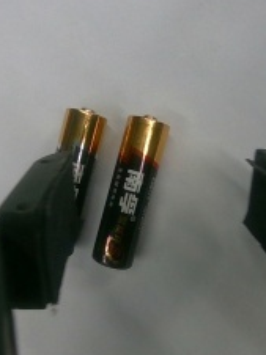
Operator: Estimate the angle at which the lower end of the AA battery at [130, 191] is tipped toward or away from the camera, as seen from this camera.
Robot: 5° away
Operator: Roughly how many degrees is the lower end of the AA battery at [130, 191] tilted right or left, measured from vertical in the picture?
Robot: 15° left
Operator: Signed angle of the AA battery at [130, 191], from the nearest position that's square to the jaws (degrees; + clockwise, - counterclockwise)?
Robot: 15
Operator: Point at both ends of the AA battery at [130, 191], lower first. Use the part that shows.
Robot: [110, 266] and [150, 116]
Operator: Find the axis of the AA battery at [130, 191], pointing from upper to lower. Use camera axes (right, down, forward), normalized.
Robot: (-0.26, 0.96, 0.04)
